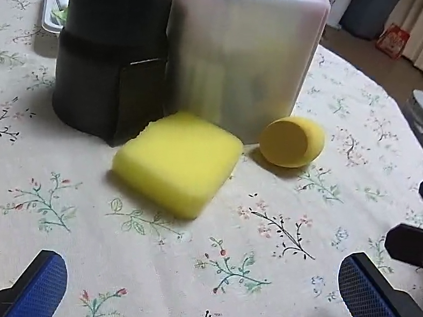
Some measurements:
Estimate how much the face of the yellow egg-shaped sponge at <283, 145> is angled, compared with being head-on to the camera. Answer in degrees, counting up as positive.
-4
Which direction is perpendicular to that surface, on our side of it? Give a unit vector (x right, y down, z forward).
x=-0.34, y=0.11, z=-0.94
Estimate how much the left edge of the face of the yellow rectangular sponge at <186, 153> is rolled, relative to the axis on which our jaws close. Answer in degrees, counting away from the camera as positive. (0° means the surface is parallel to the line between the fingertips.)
-14
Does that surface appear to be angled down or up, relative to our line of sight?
Up.
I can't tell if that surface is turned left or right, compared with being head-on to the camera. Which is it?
Right.
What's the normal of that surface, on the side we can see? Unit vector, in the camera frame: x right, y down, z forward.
x=0.28, y=-0.68, z=-0.68
